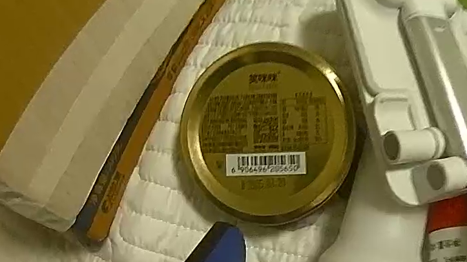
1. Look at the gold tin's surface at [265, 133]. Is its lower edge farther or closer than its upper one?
closer
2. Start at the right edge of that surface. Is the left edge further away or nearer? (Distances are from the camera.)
further away
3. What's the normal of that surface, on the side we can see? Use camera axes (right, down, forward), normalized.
x=-0.29, y=-0.16, z=-0.94
